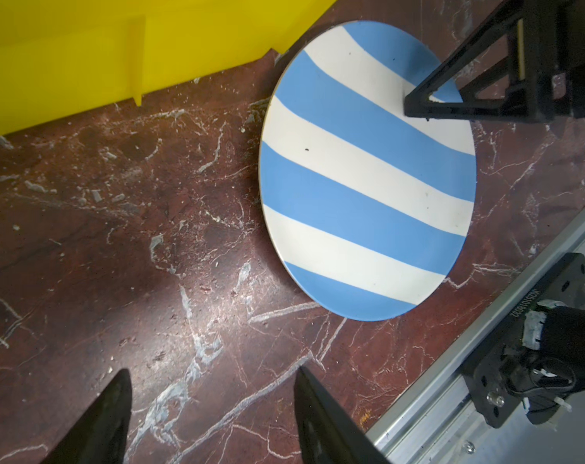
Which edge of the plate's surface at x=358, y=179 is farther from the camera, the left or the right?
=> The right edge
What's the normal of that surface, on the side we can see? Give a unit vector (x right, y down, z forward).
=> [0.55, 0.06, -0.83]
